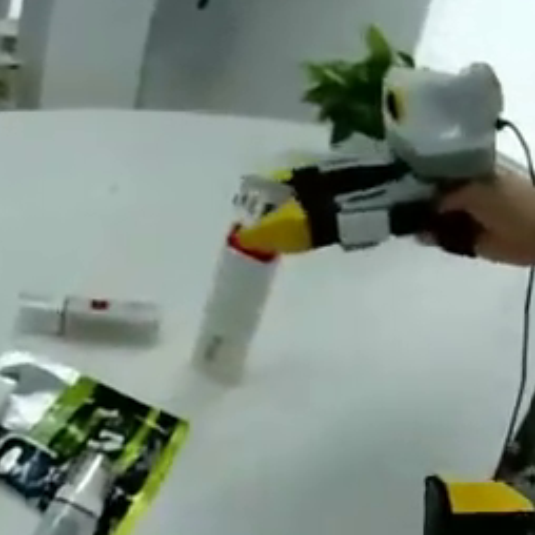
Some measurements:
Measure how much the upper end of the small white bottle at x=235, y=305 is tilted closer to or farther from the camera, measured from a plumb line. 2 deg farther.
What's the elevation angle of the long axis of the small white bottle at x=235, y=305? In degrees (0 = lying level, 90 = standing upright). 88 deg.
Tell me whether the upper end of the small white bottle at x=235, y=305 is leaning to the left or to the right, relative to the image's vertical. Right.
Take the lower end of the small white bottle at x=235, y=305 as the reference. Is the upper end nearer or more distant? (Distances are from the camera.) Nearer.
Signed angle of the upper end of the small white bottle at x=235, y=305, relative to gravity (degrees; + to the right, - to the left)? 0
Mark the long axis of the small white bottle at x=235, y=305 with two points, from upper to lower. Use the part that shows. x=257, y=232 and x=212, y=378
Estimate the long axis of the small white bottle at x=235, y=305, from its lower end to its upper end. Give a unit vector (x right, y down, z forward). (0.28, -0.86, -0.42)
